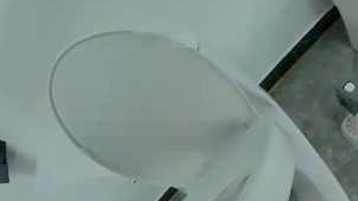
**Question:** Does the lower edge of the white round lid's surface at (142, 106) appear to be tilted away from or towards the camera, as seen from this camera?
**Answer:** Away from the camera

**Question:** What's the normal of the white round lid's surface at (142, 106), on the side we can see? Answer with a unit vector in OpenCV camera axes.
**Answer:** x=0.08, y=0.41, z=-0.91

